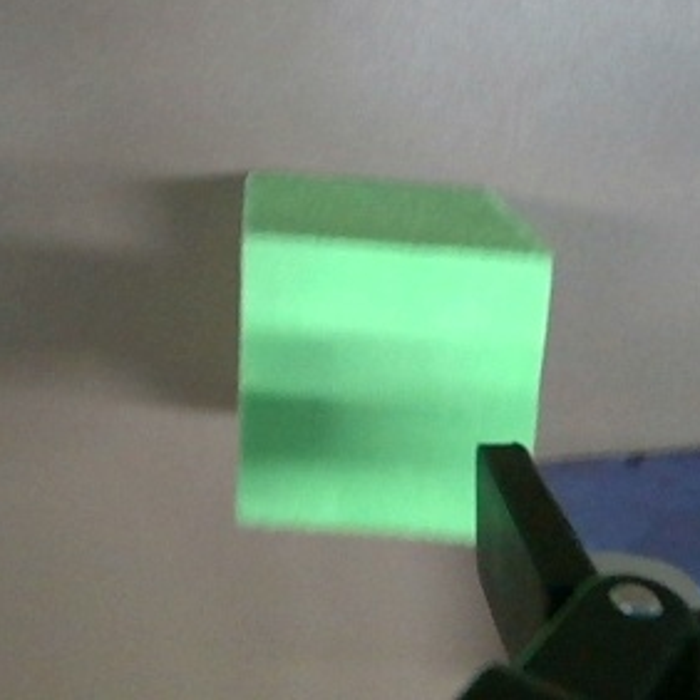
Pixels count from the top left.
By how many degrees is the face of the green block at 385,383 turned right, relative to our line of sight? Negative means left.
6

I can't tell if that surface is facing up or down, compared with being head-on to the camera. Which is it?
Down

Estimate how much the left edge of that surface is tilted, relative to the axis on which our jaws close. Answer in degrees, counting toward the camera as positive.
-2

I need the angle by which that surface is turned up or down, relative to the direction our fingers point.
Down by 3°

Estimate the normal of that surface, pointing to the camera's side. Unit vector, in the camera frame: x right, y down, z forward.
(0.07, 0.40, -0.92)

